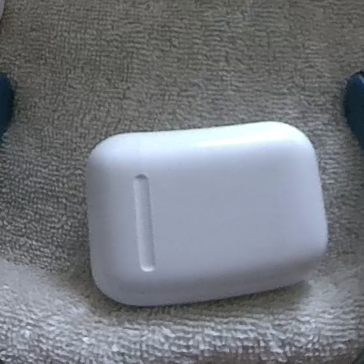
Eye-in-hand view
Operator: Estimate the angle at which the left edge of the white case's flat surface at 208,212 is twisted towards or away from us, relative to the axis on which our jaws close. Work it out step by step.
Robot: Normal (right, down, forward): x=0.03, y=-0.05, z=-1.00
Line between the fingertips: x=1.00, y=0.00, z=0.02
Result: Towards by 1 degree
